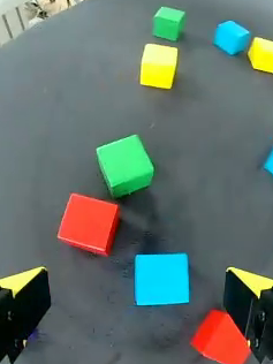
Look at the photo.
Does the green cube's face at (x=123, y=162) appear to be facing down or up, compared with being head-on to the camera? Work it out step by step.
Normal (right, down, forward): (0.04, -0.36, -0.93)
Result: Up

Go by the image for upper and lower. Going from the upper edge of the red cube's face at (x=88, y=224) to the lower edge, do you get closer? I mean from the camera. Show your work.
Normal (right, down, forward): (0.02, -0.37, -0.93)
Result: Yes

